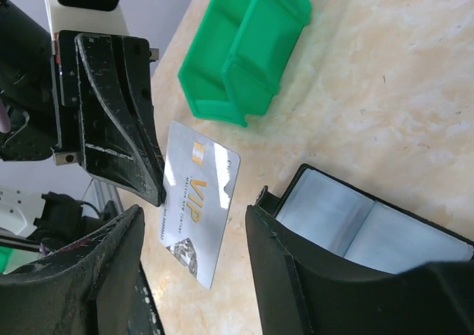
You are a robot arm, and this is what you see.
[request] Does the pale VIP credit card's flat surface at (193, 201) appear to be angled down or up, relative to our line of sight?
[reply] down
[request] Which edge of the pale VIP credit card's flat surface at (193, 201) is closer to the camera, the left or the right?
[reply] the right edge
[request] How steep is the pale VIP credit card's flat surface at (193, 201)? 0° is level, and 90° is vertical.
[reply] 30°
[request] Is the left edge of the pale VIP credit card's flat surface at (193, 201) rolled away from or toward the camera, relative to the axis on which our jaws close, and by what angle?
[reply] away from the camera by 47°
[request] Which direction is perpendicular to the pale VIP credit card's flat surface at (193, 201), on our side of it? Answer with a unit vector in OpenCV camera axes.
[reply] [-0.65, 0.17, -0.74]
